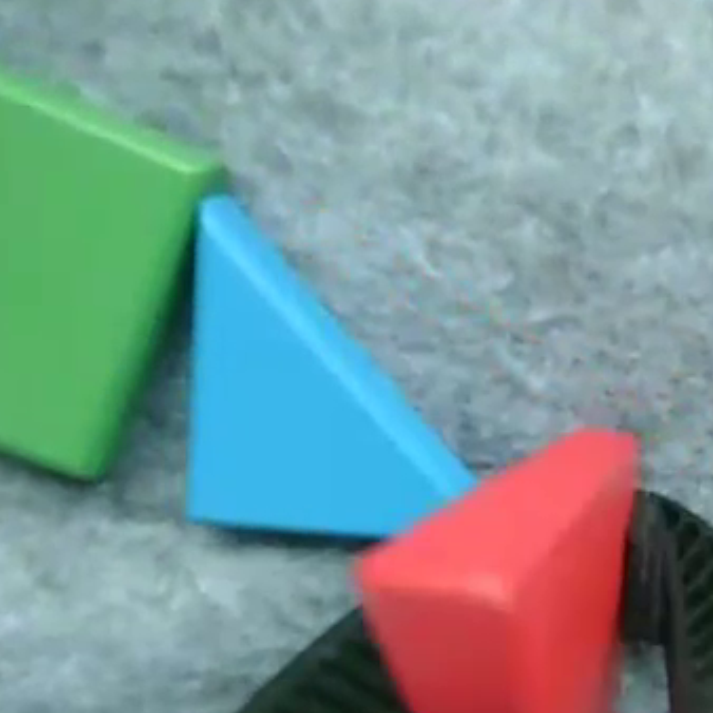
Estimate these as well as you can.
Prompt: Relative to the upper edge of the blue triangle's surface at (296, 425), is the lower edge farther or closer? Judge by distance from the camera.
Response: farther

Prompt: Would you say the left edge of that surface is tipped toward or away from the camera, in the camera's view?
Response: away

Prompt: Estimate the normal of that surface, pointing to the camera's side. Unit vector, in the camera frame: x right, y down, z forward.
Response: x=-0.10, y=0.22, z=-0.97

